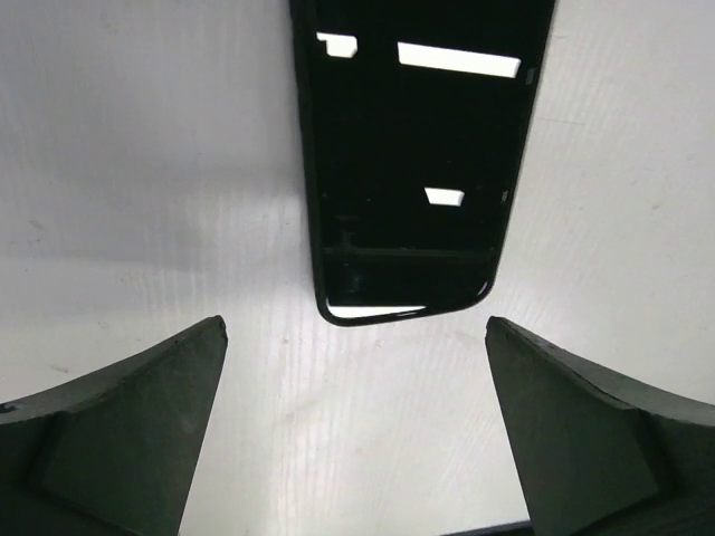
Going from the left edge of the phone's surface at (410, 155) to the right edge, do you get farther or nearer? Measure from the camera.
Farther.
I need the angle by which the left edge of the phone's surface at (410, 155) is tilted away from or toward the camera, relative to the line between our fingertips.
14° toward.
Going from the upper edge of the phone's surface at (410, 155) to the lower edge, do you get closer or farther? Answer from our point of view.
Farther.
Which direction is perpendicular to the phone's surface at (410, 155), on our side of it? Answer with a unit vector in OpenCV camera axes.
(0.23, 0.59, -0.78)
